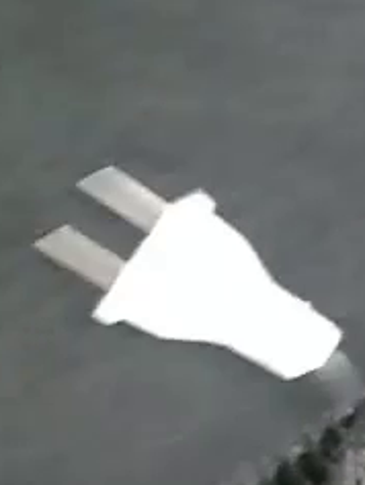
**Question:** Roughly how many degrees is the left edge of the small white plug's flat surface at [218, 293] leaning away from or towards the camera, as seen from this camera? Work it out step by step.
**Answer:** Normal (right, down, forward): x=0.21, y=0.22, z=-0.95
Result: towards the camera by 15 degrees

